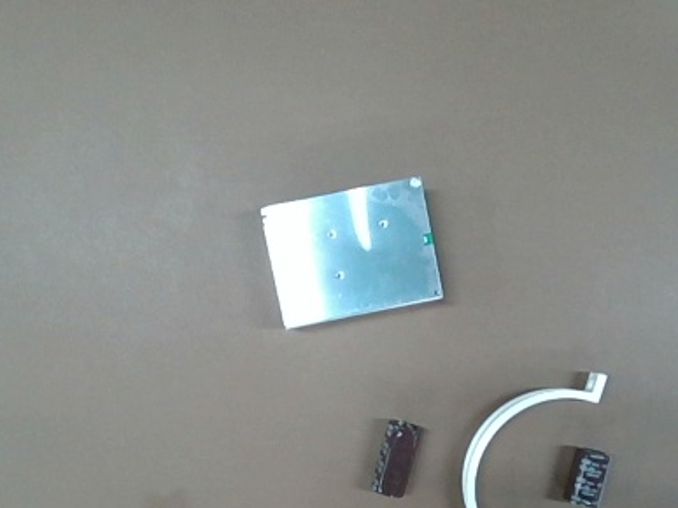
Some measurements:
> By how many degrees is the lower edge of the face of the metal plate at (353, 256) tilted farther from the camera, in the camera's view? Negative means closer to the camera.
-2
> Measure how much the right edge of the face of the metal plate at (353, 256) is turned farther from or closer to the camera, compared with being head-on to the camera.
1° farther from the camera.
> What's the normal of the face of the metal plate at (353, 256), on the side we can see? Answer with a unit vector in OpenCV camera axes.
[0.00, -0.04, -1.00]
